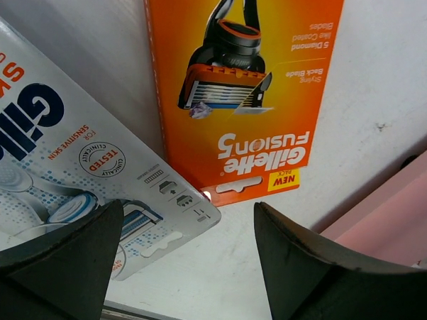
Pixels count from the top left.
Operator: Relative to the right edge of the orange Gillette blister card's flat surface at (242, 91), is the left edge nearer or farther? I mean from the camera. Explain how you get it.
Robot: Normal (right, down, forward): x=0.32, y=0.54, z=-0.78
Result: Nearer.
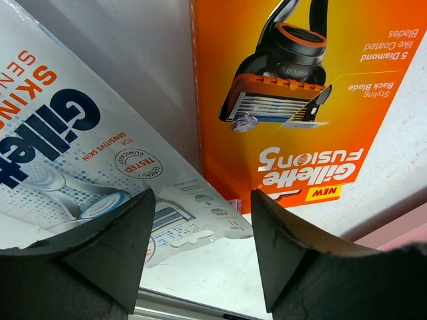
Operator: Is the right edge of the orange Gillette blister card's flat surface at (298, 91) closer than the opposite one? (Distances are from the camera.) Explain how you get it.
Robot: Normal (right, down, forward): x=0.17, y=0.65, z=-0.74
Result: No.
